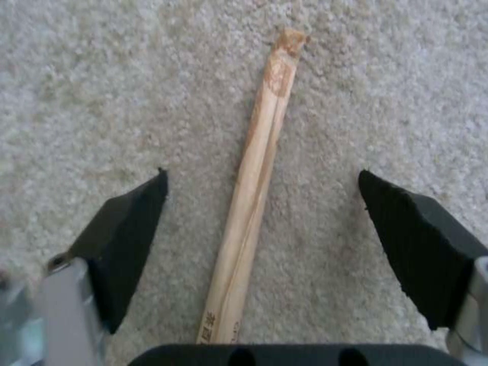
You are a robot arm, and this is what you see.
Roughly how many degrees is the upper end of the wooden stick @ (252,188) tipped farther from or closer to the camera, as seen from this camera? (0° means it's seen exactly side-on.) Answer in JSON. {"direction": "farther", "degrees": 12}
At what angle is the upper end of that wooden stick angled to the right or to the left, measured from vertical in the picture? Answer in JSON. {"direction": "right", "degrees": 13}
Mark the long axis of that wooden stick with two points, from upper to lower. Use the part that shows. (289,28) and (214,350)
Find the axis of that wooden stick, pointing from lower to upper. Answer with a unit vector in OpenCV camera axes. (0.30, -0.94, 0.17)
